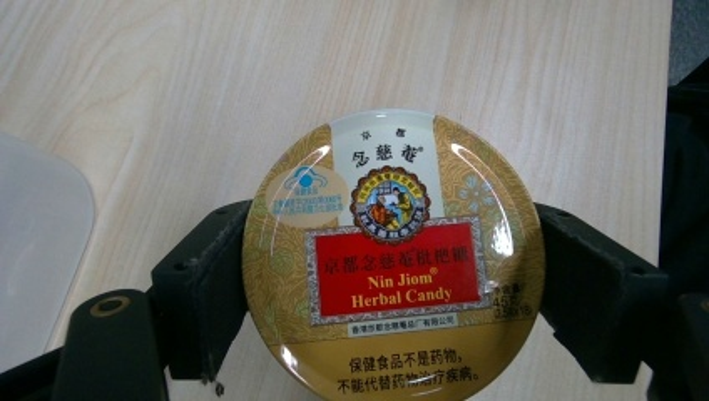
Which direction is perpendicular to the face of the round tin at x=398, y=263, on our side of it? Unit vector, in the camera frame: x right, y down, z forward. (0.03, -0.10, -0.99)
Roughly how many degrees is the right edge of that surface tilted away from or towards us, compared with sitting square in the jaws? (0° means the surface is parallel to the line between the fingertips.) 2° away
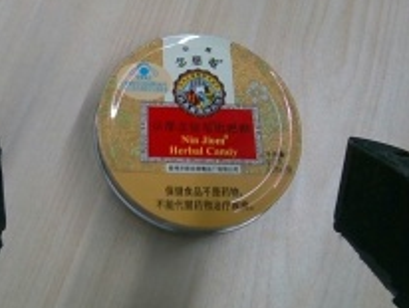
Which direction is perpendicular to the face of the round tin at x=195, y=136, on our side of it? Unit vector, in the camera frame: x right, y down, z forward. (0.23, -0.29, -0.93)
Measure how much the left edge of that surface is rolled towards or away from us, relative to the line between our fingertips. 4° towards
